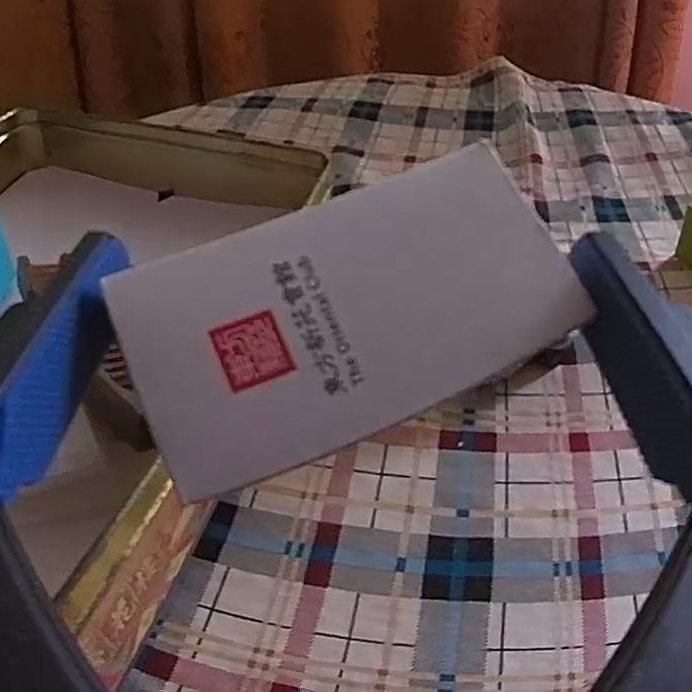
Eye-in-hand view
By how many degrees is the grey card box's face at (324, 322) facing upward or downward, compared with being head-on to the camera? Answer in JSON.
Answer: {"direction": "up", "degrees": 12}
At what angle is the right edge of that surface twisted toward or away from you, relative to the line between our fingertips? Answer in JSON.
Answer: {"direction": "away", "degrees": 3}
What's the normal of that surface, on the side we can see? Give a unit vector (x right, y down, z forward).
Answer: [0.07, -0.18, -0.98]
